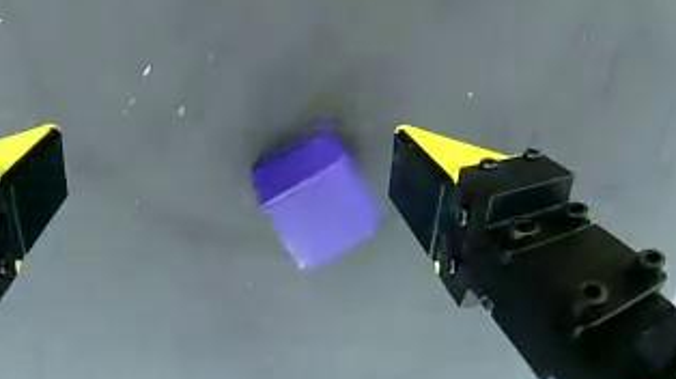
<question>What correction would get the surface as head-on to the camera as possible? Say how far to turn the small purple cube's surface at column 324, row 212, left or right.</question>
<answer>turn it left by 16°</answer>
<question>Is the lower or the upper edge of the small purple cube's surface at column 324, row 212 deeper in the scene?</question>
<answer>lower</answer>
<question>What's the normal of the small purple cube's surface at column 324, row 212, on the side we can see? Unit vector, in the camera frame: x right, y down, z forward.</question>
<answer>(0.27, 0.43, -0.86)</answer>
